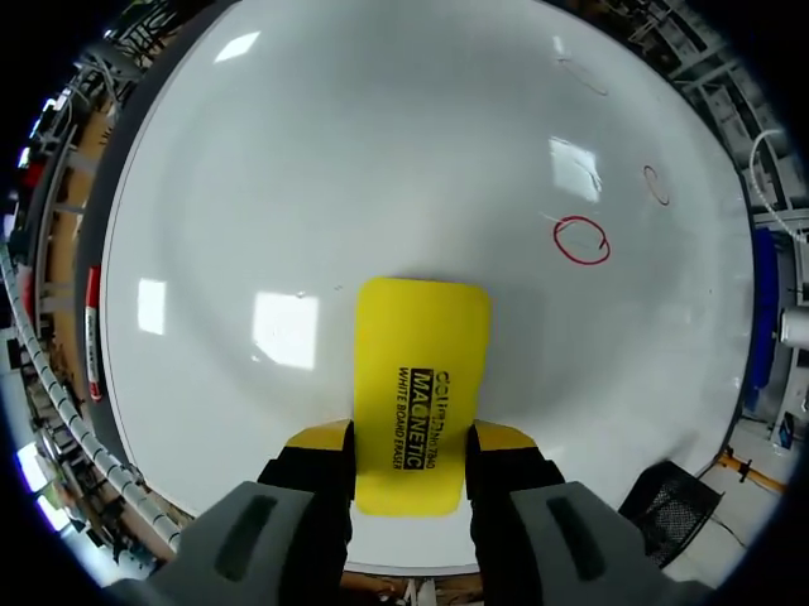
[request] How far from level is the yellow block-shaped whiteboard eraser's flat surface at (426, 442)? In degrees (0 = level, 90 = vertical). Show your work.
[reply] Normal (right, down, forward): x=0.05, y=0.02, z=-1.00
Up: x=0.03, y=0.04, z=-1.00
Result: 2°
